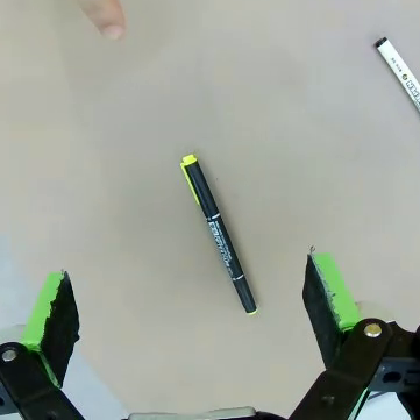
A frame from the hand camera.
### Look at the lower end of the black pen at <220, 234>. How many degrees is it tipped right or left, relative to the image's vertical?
right by 23°

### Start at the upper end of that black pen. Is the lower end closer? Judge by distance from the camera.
no

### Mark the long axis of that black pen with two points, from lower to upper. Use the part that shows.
<253, 313> and <186, 155>

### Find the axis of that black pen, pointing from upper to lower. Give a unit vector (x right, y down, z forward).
x=0.39, y=0.90, z=0.22

